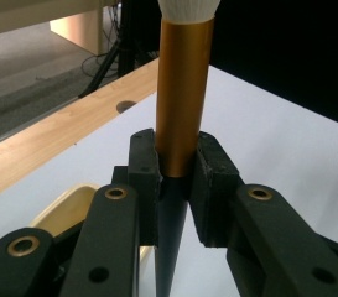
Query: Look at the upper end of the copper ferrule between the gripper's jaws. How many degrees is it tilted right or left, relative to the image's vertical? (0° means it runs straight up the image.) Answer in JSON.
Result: {"direction": "right", "degrees": 6}
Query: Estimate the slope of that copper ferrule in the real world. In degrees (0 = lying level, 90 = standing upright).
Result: 70 degrees
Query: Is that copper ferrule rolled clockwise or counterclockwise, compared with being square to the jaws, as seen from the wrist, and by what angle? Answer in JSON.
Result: {"direction": "clockwise", "degrees": 2}
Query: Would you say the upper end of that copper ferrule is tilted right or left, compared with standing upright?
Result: left
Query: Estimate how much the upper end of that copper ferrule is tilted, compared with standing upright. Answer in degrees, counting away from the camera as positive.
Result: 18
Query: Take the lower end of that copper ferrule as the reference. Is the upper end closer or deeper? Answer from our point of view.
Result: closer
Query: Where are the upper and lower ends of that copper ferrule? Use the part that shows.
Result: (188,17) and (173,177)
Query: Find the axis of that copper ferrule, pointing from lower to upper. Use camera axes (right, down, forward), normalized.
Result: (0.08, -0.89, -0.45)
